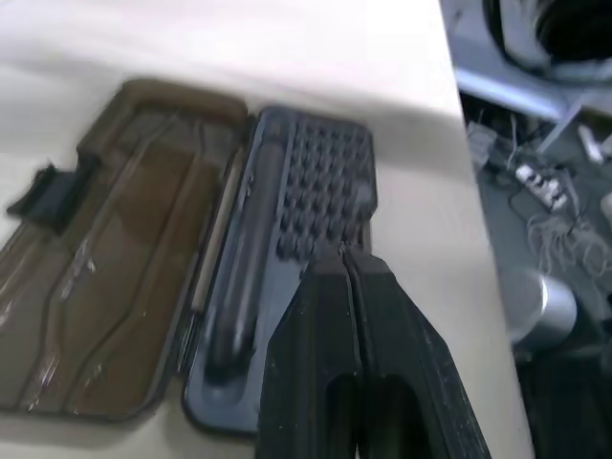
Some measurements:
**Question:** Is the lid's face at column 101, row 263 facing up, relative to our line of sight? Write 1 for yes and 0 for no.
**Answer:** 1

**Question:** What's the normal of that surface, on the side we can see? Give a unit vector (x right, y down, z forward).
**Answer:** [0.23, -0.59, -0.77]

